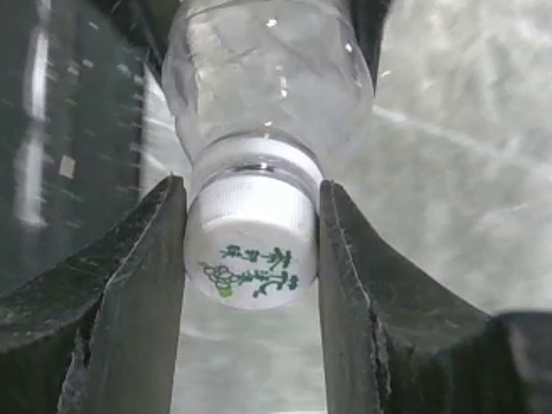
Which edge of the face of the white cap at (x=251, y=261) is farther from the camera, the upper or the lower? the lower edge
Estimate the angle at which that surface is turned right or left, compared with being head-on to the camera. 6° left
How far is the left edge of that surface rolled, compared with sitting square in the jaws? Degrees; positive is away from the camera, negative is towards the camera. 2
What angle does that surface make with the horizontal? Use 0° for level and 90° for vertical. 41°
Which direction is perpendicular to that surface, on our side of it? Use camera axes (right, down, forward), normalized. (-0.05, 0.64, -0.77)
